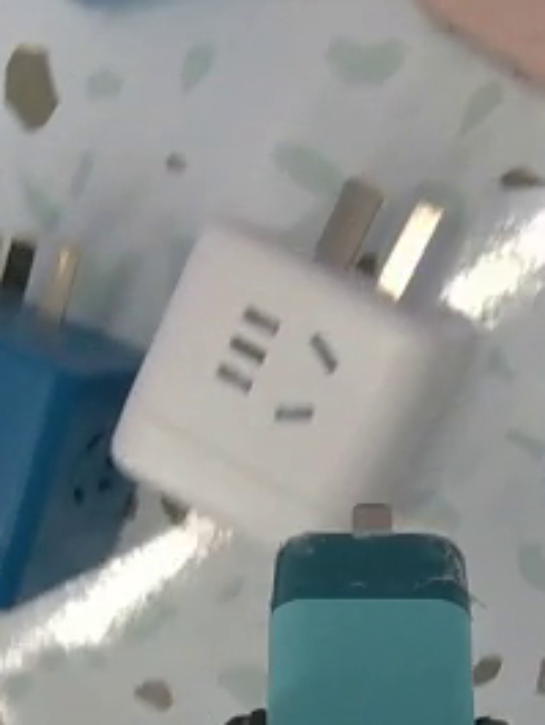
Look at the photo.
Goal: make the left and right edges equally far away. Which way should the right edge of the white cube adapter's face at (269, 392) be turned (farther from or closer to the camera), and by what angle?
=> Turn it 17° farther from the camera.
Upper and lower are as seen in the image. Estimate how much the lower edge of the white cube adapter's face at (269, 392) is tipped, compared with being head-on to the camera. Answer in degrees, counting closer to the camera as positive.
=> -3
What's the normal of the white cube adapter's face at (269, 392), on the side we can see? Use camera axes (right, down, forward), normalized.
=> [-0.30, 0.03, -0.95]
